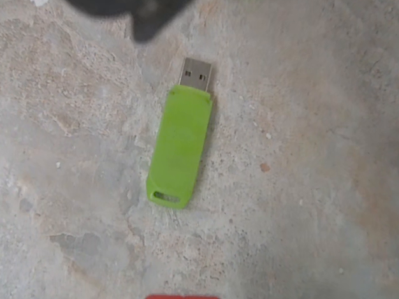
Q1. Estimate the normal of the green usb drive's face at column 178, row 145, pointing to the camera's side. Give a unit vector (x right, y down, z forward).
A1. (0.09, -0.10, -0.99)

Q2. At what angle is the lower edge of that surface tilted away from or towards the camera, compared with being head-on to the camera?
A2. 6 deg towards the camera

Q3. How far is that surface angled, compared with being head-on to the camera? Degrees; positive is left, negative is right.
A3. -2

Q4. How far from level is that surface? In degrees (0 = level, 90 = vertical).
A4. 1 deg

